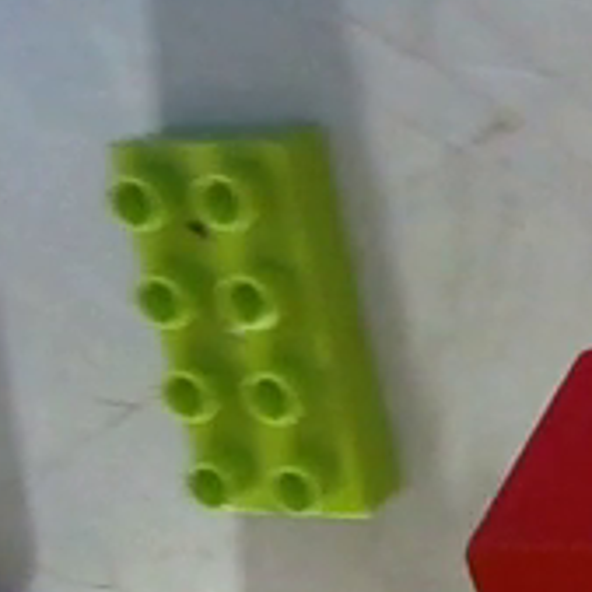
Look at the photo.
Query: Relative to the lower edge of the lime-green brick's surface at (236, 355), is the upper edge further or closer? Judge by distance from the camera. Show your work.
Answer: Normal (right, down, forward): x=-0.56, y=0.35, z=-0.75
Result: Closer.
